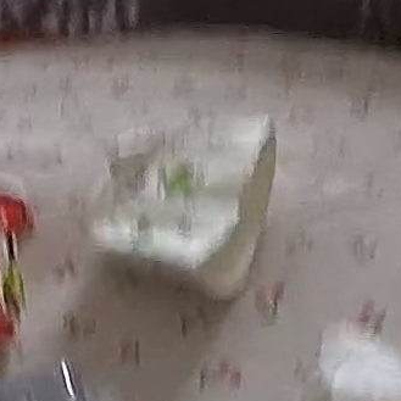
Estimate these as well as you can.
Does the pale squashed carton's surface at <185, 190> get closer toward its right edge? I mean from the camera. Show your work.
Normal (right, down, forward): [-0.38, -0.64, -0.67]
Result: yes
